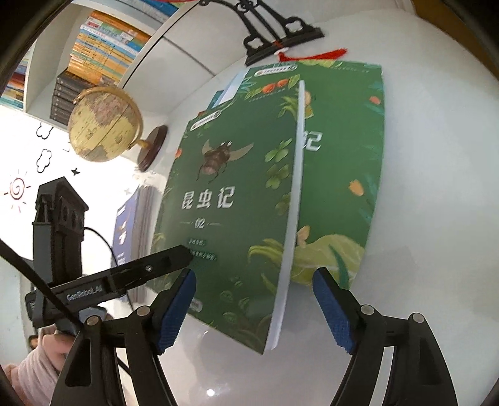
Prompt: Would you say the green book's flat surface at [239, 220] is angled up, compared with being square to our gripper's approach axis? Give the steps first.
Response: Normal (right, down, forward): [-0.55, -0.33, -0.77]
Fingers: [0.01, -0.16, 0.99]
Result: Yes

